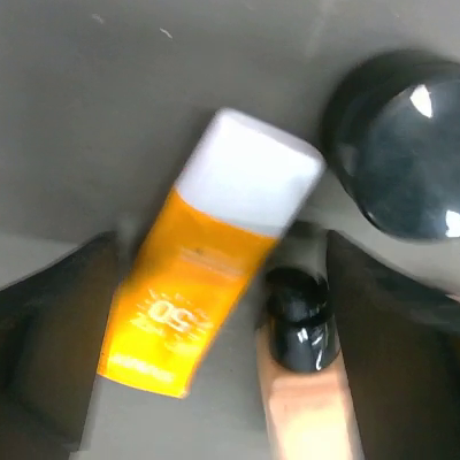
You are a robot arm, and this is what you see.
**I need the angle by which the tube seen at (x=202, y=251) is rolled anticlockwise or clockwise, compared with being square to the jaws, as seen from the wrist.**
clockwise by 29 degrees

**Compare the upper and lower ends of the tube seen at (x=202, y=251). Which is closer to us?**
upper

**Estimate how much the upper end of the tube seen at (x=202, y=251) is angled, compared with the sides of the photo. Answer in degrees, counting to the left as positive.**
-29

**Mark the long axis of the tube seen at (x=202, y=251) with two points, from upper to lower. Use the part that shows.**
(x=272, y=123) and (x=125, y=391)

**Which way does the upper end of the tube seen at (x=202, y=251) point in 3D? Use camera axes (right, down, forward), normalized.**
[0.45, -0.79, -0.42]

